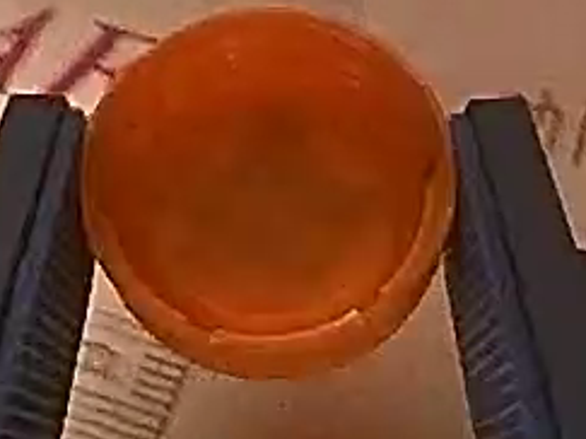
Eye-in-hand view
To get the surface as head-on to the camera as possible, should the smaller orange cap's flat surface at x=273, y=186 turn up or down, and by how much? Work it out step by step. Normal (right, down, forward): x=-0.06, y=0.07, z=-1.00
Result: turn it up by 3°
